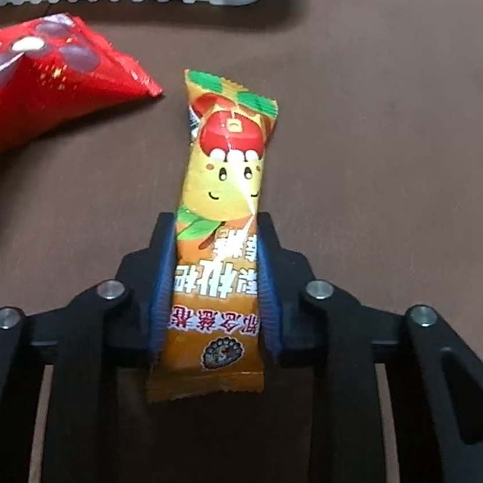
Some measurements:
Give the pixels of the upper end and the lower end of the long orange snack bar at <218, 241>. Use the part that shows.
<229, 73> and <206, 406>
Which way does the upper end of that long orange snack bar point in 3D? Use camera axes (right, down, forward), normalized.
(0.05, -0.99, 0.08)
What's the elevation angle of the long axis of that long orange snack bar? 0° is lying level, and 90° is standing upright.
8°
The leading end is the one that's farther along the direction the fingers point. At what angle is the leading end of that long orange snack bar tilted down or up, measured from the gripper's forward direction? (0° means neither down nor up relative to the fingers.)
53° up
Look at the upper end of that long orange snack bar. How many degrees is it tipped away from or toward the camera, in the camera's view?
6° away from the camera
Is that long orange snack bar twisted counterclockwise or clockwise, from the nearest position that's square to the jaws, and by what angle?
5° clockwise
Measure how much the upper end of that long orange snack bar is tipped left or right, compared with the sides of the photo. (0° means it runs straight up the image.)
4° right
